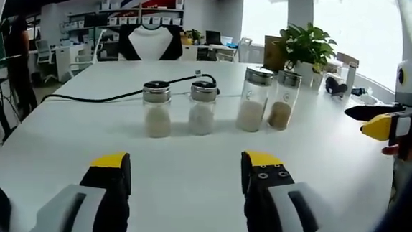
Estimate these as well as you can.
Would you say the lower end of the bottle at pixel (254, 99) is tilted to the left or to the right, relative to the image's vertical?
To the left
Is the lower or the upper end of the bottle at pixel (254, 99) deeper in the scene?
The lower end
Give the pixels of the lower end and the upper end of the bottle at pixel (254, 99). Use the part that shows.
(245, 131) and (261, 67)
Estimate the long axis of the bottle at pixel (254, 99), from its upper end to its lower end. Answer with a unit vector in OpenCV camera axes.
x=-0.14, y=0.87, z=0.48
